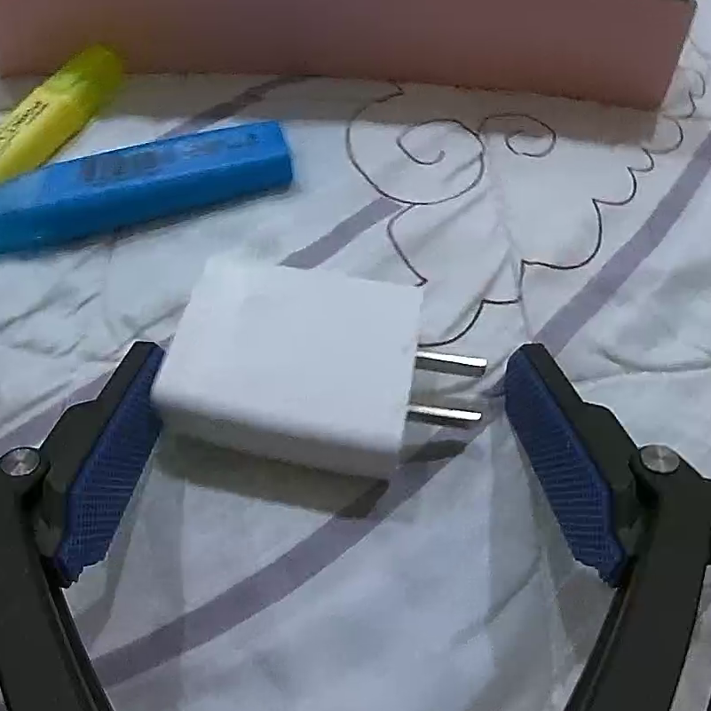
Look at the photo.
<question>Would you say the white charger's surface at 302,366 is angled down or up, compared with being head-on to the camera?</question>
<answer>up</answer>
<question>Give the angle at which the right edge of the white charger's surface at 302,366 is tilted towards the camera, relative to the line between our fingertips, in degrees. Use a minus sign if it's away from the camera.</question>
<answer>2</answer>
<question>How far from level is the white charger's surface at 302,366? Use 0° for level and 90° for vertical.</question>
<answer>3 degrees</answer>
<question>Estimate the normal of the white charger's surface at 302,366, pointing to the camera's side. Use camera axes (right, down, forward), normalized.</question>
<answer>(0.00, -0.45, -0.89)</answer>
